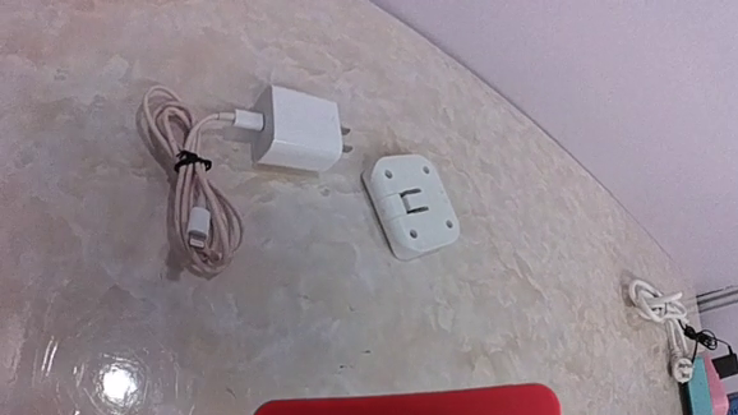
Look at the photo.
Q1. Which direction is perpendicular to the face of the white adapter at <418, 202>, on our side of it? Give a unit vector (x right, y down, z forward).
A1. x=0.57, y=-0.39, z=-0.72

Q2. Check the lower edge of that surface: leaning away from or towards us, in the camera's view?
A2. Towards

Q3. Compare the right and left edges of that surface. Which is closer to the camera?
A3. Left

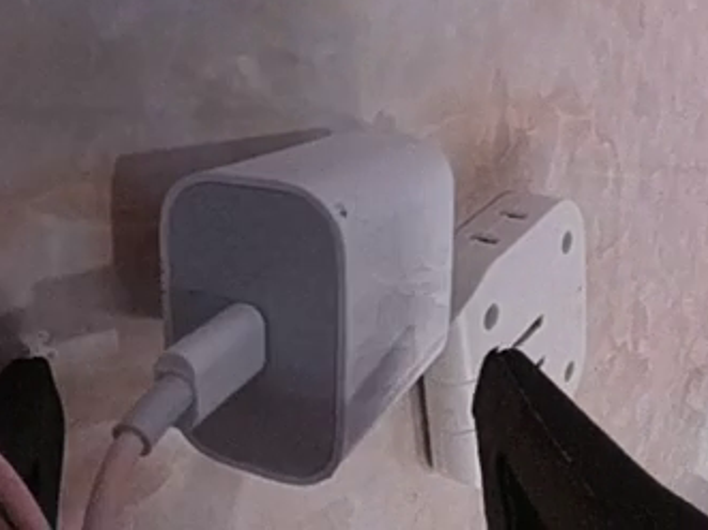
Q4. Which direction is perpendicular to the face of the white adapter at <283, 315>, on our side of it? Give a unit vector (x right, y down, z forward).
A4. x=-0.21, y=0.32, z=-0.92

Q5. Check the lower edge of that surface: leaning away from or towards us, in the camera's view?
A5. Away

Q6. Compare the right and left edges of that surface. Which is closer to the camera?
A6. Right

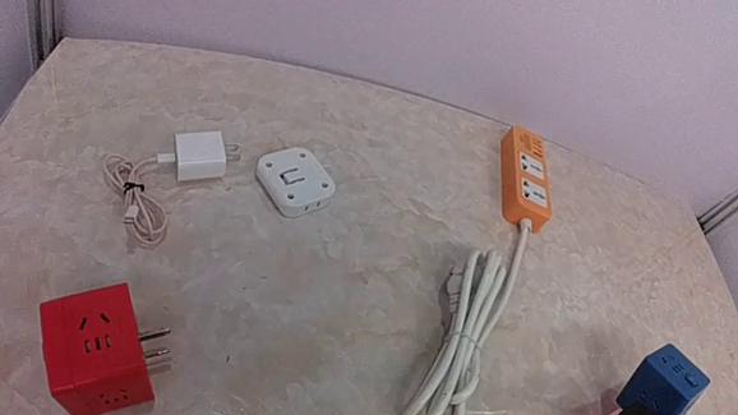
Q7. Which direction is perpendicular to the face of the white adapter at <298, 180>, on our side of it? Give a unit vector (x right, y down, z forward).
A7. x=0.33, y=-0.60, z=-0.73

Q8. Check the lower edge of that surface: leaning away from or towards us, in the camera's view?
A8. Towards

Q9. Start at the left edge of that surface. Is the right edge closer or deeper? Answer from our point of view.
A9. Deeper

